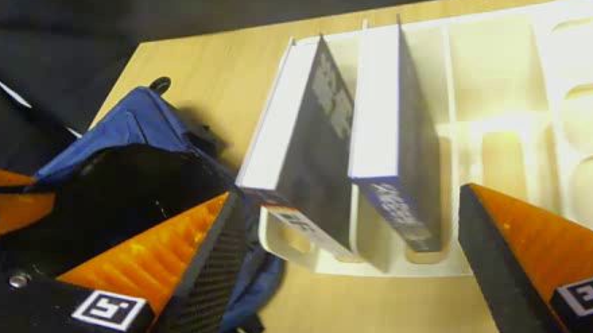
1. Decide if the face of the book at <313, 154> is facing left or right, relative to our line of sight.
Right
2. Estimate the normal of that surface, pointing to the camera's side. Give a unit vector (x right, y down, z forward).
[0.87, 0.01, -0.50]
